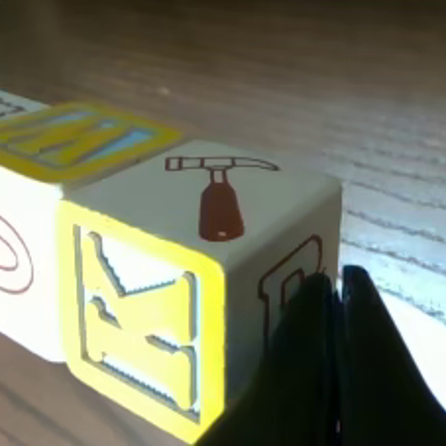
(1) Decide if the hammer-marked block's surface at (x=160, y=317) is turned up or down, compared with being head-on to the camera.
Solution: Down.
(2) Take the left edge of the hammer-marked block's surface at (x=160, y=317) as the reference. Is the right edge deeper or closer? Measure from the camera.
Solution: Closer.
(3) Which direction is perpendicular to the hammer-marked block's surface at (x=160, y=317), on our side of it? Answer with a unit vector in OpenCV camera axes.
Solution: [-0.58, 0.32, -0.75]
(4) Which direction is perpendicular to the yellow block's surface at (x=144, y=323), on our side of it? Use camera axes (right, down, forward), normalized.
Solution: [-0.58, 0.31, -0.75]
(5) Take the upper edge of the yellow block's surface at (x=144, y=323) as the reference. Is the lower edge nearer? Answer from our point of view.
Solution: No.
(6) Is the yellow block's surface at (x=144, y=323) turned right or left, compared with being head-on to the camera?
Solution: Left.
